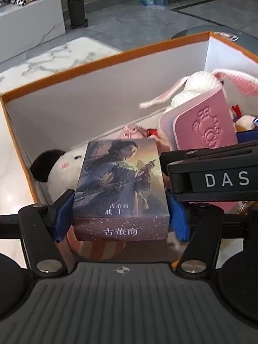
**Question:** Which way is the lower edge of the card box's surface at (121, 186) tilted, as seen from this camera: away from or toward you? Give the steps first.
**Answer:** Normal (right, down, forward): [-0.06, -0.78, -0.63]
Result: Toward

